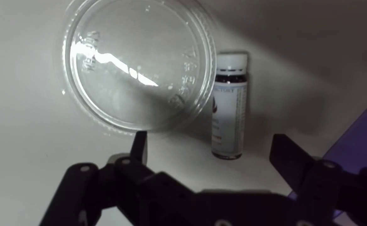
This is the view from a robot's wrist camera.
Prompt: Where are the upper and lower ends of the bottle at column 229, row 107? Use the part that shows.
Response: column 232, row 53 and column 226, row 159

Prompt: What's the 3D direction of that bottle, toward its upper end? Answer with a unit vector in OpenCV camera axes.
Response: [0.02, -0.99, -0.16]

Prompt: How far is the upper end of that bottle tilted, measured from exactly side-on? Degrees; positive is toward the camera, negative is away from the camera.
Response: 8

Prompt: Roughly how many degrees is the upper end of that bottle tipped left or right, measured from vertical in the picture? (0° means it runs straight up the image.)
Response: 3 degrees right

